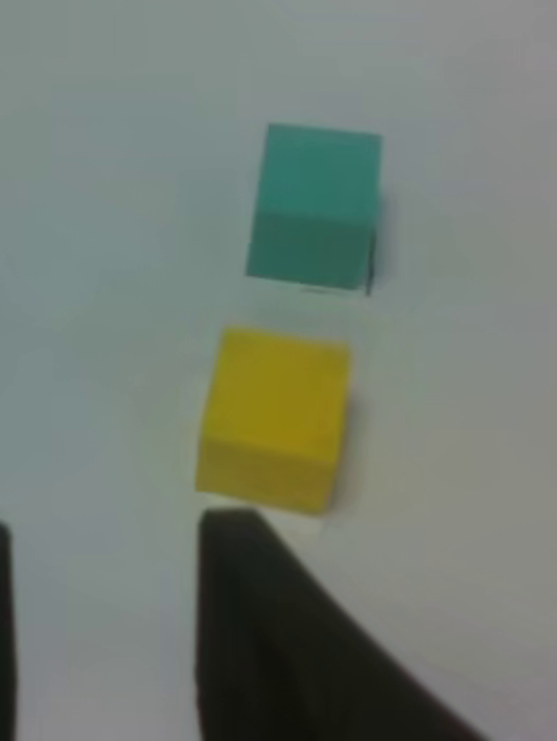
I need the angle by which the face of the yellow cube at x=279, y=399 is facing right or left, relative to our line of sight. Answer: 7 degrees right
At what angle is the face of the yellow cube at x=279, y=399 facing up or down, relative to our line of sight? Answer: 29 degrees up
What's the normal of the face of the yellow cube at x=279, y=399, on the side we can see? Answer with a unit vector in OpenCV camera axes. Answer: (0.11, -0.50, -0.86)
